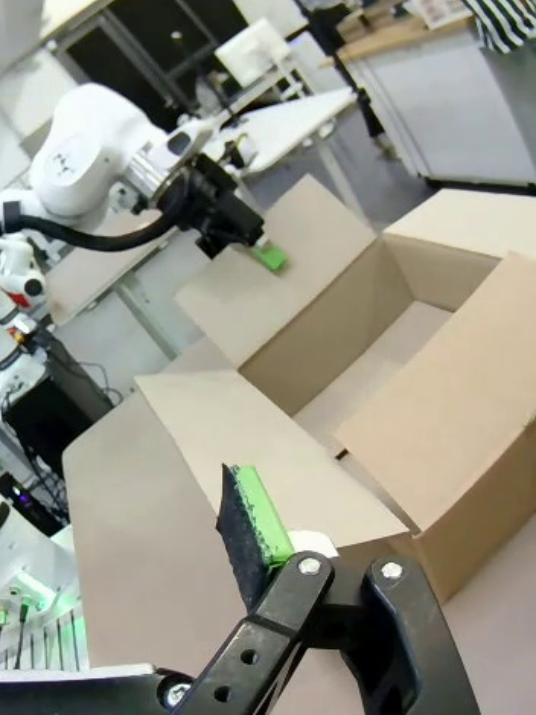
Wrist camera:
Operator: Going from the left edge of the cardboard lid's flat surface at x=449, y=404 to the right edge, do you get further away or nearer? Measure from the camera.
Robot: Nearer.
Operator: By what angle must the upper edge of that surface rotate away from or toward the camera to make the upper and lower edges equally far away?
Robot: Turn it toward the camera by 40°.
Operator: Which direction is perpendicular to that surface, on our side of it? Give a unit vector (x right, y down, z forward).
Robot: (-0.48, -0.66, -0.57)
